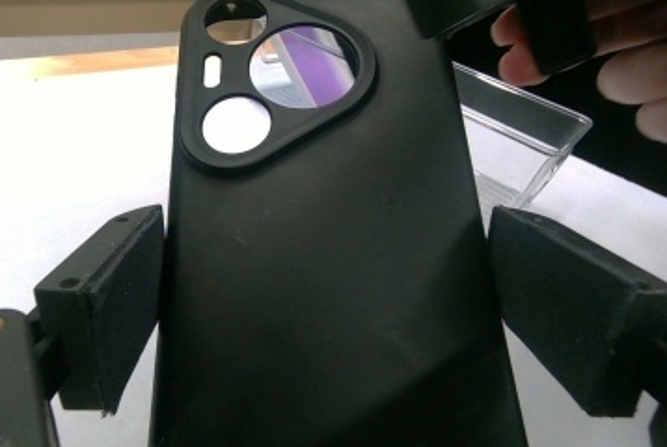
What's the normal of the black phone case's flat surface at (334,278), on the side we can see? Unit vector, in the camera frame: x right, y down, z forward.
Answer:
(0.05, -0.36, -0.93)
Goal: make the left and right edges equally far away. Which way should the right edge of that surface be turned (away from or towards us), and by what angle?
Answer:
Turn it 3° towards us
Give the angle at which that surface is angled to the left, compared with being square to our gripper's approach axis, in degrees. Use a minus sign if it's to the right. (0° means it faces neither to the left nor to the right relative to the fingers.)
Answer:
5
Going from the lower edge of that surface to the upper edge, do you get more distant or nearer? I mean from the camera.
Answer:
More distant
